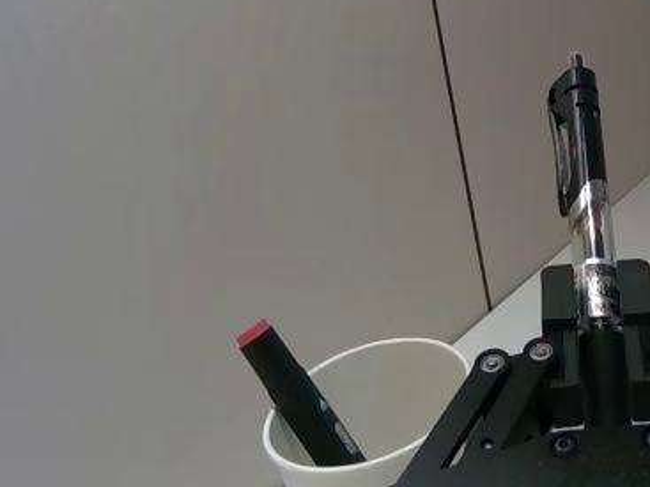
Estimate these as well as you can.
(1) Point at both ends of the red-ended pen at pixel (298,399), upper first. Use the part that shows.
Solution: (249,327) and (349,473)
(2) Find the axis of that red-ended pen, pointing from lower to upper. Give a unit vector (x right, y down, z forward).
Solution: [-0.57, -0.82, 0.03]
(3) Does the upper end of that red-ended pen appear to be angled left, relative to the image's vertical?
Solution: yes
